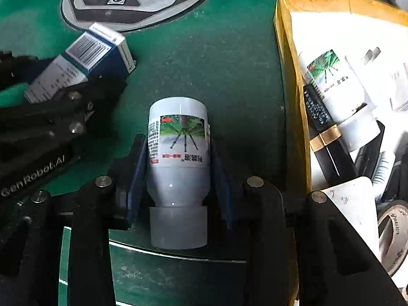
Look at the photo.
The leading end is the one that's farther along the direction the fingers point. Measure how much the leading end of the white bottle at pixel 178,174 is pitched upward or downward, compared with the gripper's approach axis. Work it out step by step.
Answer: Ends: upper 177,97; lower 179,249
Axis, lower to upper (right, down, forward): x=-0.04, y=-0.99, z=0.12
Fingers: x=-0.11, y=-0.52, z=0.85
Result: 52 degrees upward
